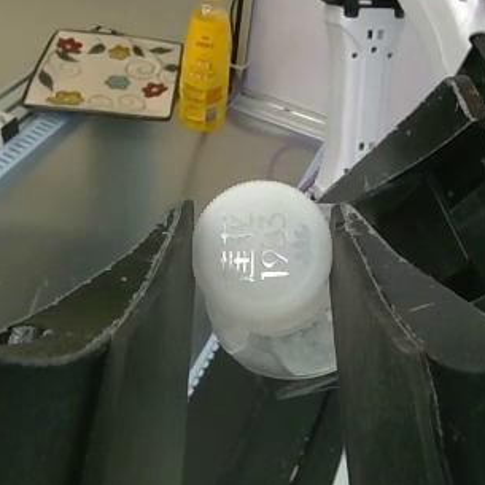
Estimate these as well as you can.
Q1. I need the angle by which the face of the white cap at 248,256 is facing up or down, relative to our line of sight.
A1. 17 deg up

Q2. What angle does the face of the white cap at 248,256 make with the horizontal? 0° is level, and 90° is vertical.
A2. 23 deg

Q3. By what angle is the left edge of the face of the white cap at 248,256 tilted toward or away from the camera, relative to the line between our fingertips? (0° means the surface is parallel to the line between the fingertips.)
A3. 4 deg toward

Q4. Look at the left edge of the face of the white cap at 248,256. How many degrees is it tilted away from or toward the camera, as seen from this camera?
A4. 1 deg toward

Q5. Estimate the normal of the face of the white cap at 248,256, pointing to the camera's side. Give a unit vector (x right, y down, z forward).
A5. (0.02, -0.32, -0.95)

